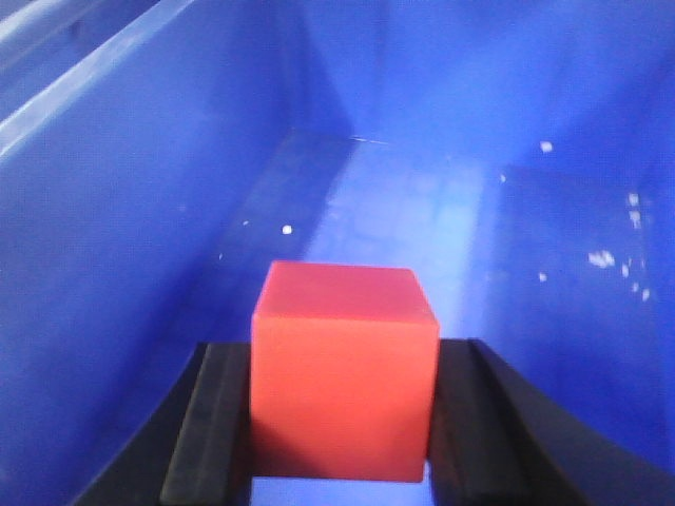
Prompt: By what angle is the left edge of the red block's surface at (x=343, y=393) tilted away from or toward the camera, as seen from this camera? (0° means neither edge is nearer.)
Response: toward by 5°

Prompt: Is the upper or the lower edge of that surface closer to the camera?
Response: upper

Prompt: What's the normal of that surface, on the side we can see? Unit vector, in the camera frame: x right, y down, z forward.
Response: x=0.07, y=0.33, z=-0.94

